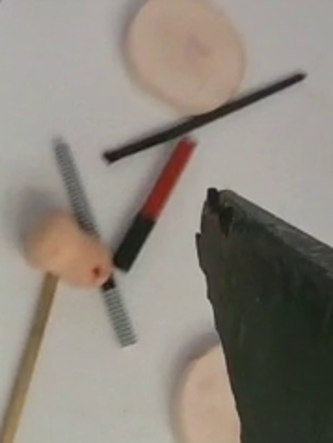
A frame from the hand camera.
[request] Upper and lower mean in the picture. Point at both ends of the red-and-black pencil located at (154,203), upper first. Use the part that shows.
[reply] (189,138) and (119,268)
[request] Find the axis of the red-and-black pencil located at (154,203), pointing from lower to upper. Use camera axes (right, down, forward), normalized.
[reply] (0.43, -0.81, 0.40)
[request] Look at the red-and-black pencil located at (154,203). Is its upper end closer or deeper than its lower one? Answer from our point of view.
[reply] deeper
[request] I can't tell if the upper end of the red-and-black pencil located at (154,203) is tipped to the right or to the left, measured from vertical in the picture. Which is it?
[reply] to the right
